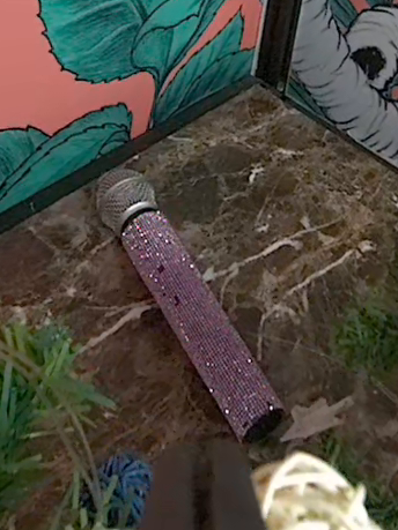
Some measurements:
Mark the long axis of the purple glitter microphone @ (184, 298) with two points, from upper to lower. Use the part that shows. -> (109, 171) and (265, 436)
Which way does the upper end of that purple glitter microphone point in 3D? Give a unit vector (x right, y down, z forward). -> [-0.49, -0.70, 0.52]
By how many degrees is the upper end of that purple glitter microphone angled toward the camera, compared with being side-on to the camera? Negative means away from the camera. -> -31
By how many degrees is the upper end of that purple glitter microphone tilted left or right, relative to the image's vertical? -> 30° left.
